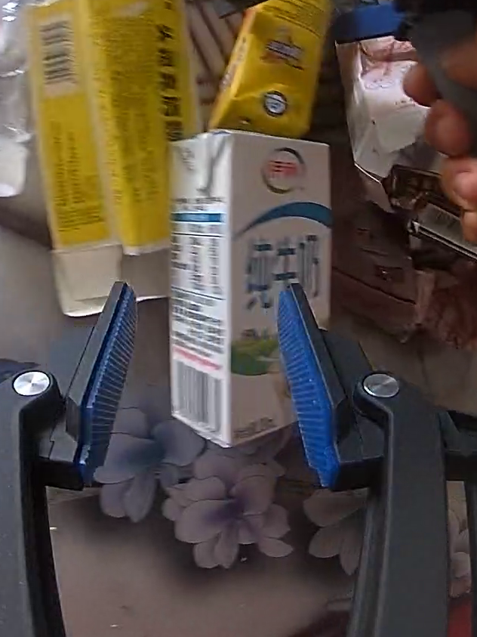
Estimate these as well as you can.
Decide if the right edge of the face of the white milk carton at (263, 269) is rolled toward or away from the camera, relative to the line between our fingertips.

away

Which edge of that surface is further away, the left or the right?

right

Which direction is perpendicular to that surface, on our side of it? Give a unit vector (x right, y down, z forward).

[0.60, 0.17, -0.78]

